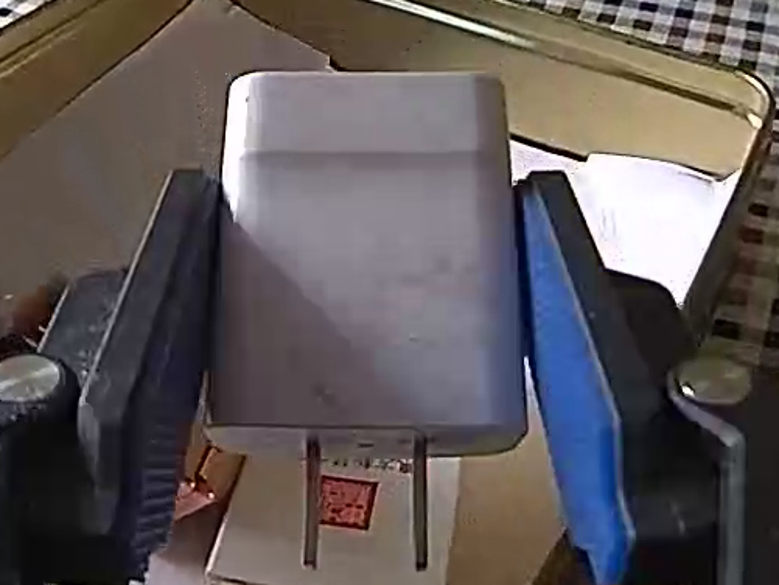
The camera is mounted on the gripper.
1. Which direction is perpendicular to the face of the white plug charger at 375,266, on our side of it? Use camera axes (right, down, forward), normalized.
x=-0.02, y=-0.26, z=-0.97
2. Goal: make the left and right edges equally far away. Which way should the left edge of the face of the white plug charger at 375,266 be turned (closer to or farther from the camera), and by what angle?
Turn it 2 deg closer to the camera
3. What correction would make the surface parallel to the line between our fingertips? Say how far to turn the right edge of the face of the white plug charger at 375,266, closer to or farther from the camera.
Turn it 3 deg farther from the camera
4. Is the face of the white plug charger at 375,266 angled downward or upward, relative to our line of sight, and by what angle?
17 deg upward
